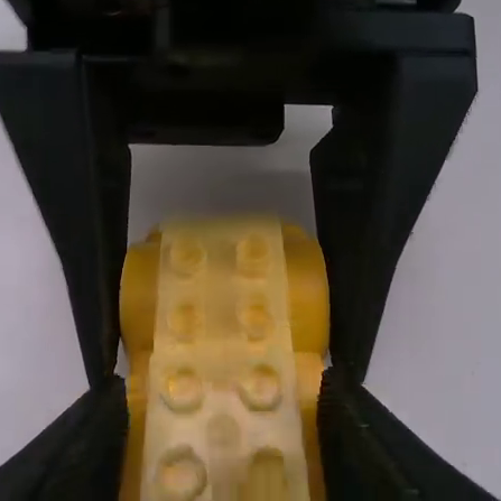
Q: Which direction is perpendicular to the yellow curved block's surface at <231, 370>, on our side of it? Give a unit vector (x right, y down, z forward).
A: (0.03, -0.54, -0.84)
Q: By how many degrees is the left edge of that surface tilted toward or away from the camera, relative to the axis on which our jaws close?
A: Away by 1°
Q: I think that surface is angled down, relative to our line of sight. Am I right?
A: No
